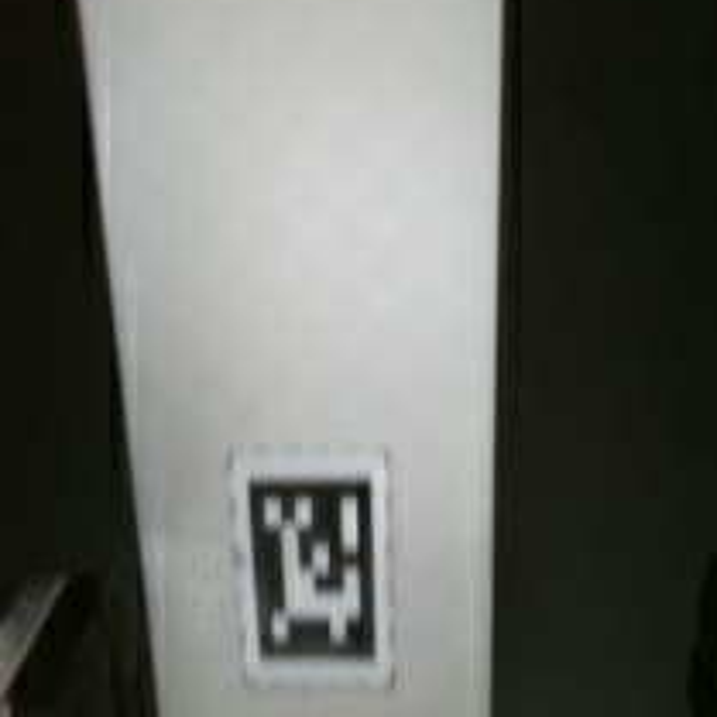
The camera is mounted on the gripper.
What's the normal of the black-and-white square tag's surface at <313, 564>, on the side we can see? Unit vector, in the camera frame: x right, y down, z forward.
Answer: (-0.12, 0.35, -0.93)
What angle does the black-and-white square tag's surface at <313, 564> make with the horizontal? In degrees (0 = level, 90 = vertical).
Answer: 0°.
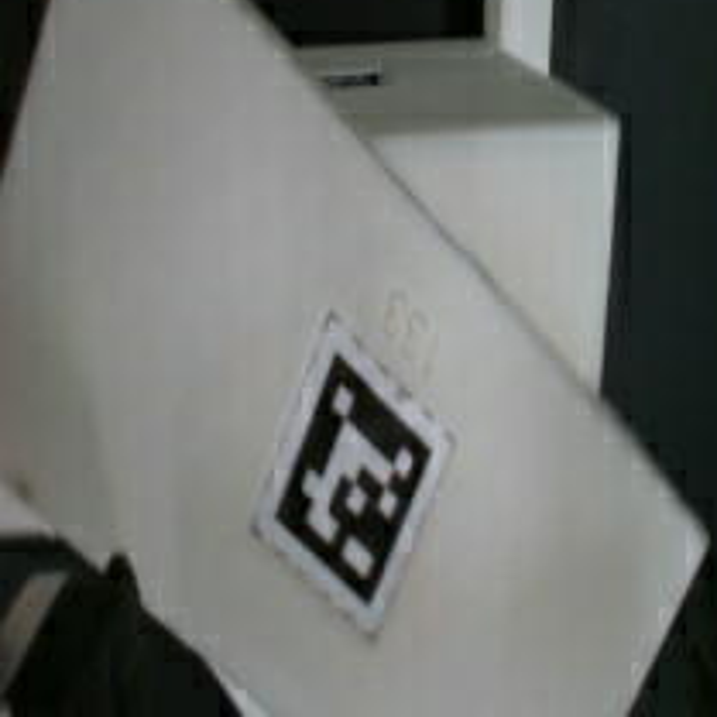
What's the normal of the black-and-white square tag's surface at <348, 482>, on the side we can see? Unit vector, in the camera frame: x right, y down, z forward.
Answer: (0.01, 0.33, -0.94)
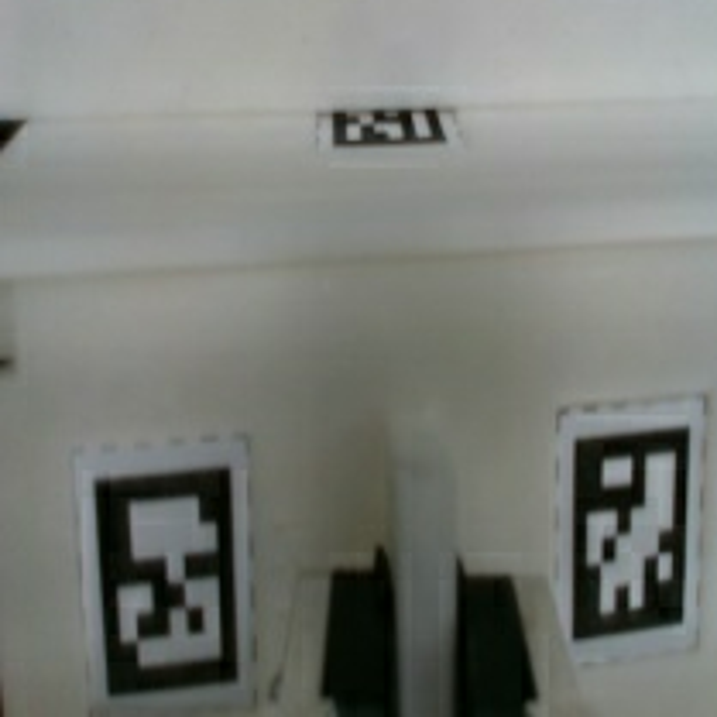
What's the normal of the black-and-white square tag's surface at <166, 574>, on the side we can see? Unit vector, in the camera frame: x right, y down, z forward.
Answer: (0.08, 0.47, -0.88)
